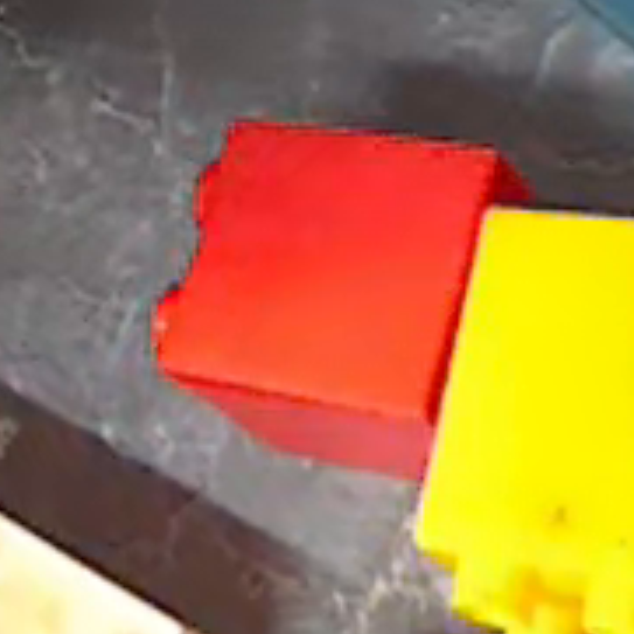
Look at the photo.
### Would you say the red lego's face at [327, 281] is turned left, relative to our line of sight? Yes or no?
yes

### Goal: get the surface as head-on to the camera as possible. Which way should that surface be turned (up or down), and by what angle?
turn it 23° down

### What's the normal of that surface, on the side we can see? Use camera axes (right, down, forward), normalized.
[-0.44, -0.34, -0.83]

